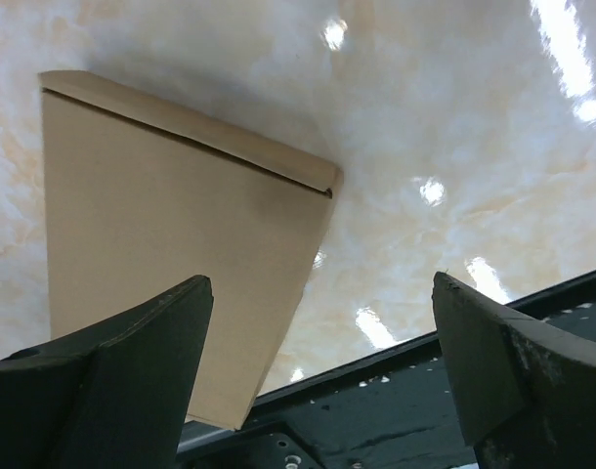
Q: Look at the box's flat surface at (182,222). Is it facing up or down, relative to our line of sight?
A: down
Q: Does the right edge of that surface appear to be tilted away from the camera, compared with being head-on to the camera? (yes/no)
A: no
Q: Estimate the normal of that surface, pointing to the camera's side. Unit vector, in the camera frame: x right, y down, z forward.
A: [-0.14, 0.50, -0.86]
